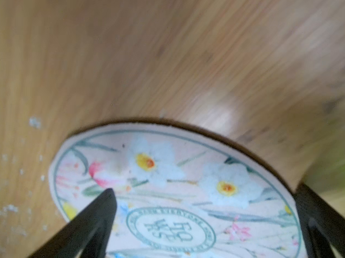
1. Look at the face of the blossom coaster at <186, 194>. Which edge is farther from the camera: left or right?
The left edge
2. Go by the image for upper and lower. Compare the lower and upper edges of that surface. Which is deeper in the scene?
The lower edge
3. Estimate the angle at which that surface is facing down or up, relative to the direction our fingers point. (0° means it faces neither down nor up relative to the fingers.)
Down by 3°
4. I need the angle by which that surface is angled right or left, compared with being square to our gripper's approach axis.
Left by 9°
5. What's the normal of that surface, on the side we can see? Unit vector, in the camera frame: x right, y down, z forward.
x=-0.28, y=0.63, z=-0.73
